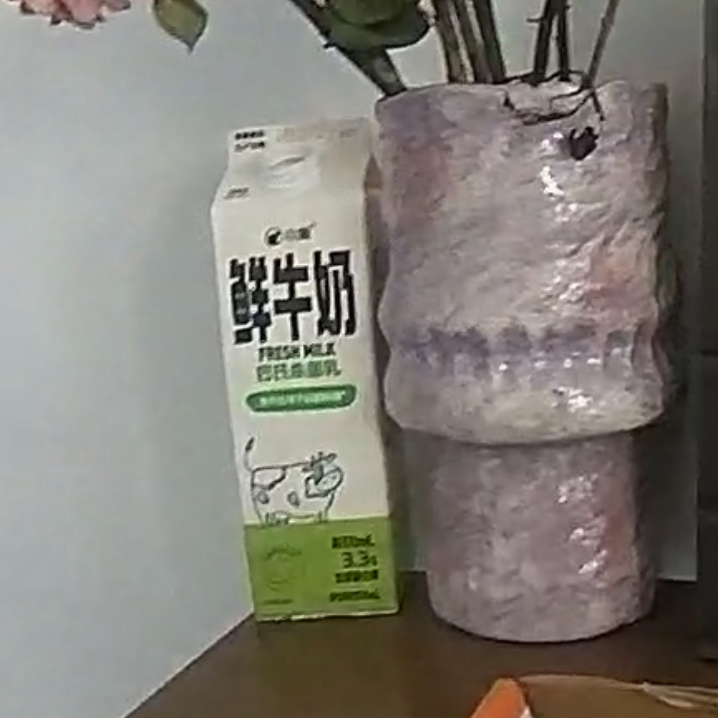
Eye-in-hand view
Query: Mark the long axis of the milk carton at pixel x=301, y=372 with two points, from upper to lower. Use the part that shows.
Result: x=288, y=125 and x=323, y=619
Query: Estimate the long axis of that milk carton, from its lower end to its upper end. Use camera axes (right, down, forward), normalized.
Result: (-0.07, -0.99, -0.12)
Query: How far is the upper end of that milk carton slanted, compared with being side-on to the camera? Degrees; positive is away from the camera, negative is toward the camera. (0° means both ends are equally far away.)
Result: -8
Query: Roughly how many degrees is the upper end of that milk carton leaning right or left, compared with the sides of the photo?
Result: Left by 4 degrees
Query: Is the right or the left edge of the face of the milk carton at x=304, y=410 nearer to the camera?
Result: Right
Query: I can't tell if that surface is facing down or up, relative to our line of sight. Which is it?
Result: Down
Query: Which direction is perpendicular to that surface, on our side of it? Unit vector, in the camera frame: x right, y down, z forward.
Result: (-0.19, 0.14, -0.97)
